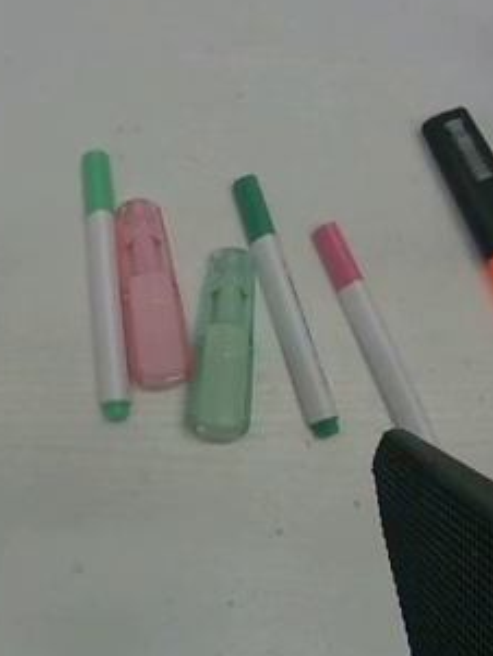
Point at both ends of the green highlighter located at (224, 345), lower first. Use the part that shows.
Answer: (217, 441) and (230, 248)
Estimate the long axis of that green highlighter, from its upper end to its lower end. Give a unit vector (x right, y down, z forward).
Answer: (-0.05, 0.95, -0.31)
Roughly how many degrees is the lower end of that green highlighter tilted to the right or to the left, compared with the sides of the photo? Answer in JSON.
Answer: {"direction": "left", "degrees": 4}
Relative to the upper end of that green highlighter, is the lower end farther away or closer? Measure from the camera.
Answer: Closer.
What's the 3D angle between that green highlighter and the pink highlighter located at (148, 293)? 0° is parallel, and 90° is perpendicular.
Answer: 13 deg.
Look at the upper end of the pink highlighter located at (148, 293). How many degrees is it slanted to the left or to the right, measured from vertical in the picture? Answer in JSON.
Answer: {"direction": "left", "degrees": 9}
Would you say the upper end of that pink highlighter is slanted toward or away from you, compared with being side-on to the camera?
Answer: Away.
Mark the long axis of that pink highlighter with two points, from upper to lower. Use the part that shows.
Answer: (134, 199) and (162, 387)
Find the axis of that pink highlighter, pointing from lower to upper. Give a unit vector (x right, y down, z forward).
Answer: (-0.17, -0.94, 0.29)
